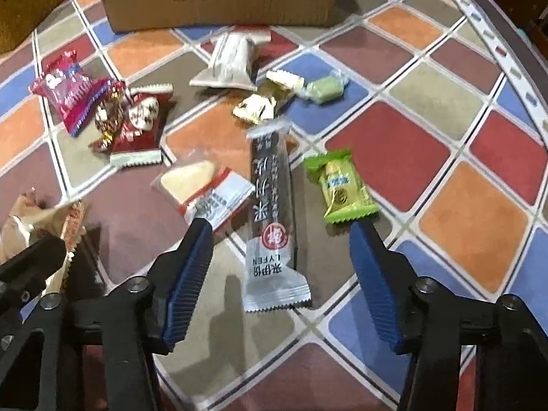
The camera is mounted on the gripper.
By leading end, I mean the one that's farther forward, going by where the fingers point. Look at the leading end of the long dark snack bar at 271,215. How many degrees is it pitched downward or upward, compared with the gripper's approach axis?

40 degrees up

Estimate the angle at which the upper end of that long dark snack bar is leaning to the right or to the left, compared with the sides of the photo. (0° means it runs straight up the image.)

2 degrees left

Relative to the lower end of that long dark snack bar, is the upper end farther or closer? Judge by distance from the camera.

Farther

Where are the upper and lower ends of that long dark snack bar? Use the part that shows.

268,119 and 275,311

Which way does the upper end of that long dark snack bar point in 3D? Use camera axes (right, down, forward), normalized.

x=-0.04, y=-0.92, z=0.39

